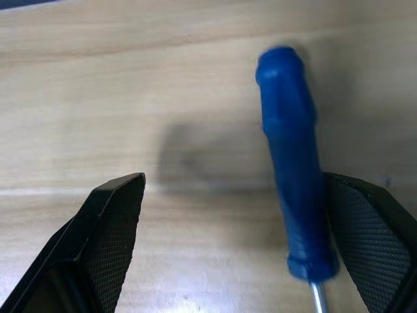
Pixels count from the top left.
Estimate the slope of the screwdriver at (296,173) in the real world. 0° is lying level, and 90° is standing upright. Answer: 0 deg
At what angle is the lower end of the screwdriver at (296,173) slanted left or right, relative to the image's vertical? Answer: 10 deg right
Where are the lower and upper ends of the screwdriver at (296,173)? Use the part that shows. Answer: (319,312) and (274,48)
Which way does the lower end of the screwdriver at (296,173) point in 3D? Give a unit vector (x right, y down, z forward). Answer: [0.12, 0.98, -0.17]
